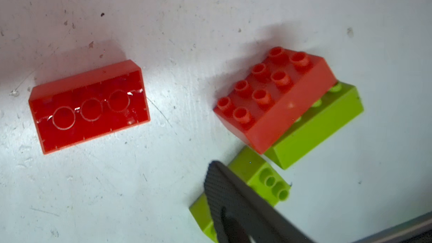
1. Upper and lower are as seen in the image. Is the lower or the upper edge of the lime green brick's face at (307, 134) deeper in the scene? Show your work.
Normal (right, down, forward): [0.53, 0.42, -0.74]
Result: the lower edge
